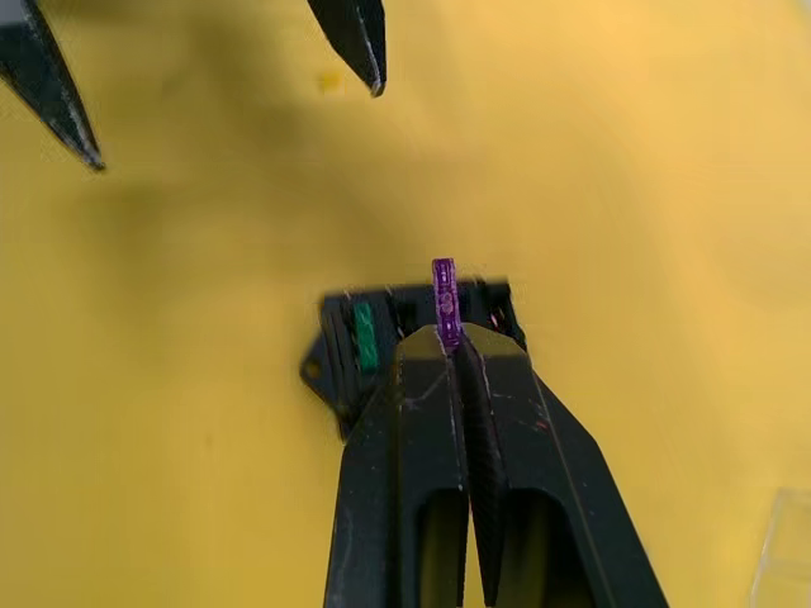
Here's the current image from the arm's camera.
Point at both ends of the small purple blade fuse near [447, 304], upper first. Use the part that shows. [442, 258] and [451, 350]
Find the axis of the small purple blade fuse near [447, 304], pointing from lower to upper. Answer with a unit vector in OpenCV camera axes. x=-0.05, y=-0.87, z=0.50
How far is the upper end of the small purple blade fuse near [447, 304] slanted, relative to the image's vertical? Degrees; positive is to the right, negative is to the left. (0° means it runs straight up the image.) -6
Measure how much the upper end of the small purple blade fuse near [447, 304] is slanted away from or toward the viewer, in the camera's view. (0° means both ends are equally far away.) Away by 30 degrees.
